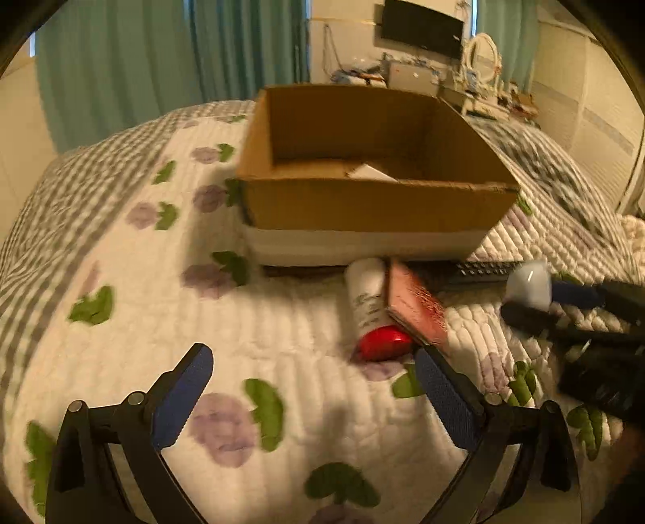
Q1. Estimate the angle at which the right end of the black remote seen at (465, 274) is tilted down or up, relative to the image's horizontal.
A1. up by 4°

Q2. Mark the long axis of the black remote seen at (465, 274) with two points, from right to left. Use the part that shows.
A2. (523, 269) and (406, 278)

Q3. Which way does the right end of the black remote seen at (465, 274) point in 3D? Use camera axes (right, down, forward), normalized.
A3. (0.99, -0.07, -0.12)

